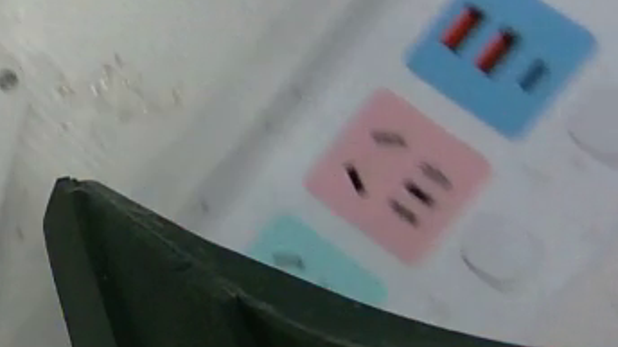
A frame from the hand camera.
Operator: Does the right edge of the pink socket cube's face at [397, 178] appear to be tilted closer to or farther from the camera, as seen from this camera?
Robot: Farther from the camera.
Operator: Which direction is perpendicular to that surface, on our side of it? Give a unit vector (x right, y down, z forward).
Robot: [0.36, 0.01, -0.93]
